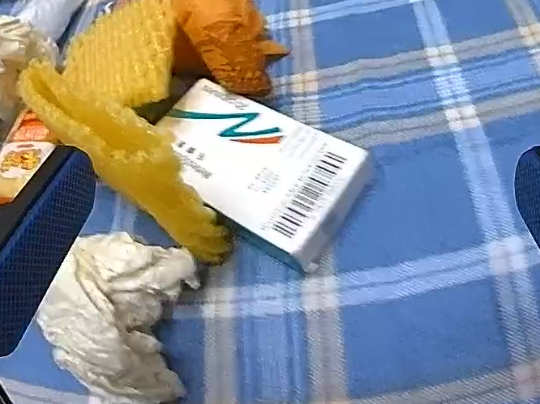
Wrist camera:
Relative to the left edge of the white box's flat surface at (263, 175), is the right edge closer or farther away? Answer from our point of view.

Closer

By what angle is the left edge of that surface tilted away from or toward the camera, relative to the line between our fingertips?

12 deg away

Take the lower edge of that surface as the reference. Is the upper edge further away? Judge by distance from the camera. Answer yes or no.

Yes

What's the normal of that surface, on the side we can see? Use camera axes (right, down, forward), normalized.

(-0.27, -0.45, -0.85)

